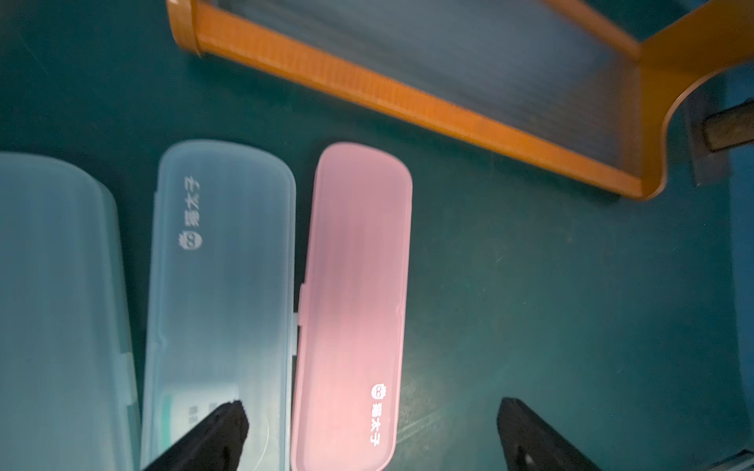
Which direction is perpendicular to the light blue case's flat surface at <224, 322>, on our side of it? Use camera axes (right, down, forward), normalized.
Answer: [0.39, -0.02, -0.92]
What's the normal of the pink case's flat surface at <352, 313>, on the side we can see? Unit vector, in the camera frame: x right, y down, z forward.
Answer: [0.37, -0.11, -0.92]
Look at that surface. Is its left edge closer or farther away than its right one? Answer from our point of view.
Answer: closer
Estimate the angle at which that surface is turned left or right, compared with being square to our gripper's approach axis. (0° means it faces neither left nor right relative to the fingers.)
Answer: 24° right
